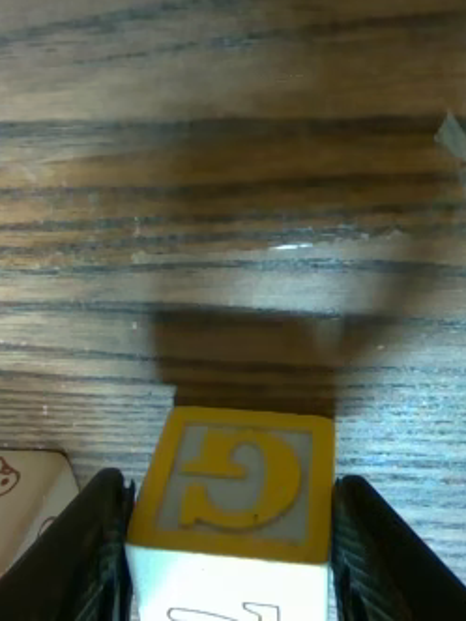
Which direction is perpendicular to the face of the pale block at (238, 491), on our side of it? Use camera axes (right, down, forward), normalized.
x=-0.01, y=-0.84, z=-0.54
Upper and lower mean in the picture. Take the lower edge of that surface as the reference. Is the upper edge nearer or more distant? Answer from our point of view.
More distant
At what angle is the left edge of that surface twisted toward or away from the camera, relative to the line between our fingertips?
0°
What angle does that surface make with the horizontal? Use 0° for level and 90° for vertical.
90°
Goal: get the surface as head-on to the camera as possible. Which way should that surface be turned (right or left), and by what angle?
Turn it 1° right
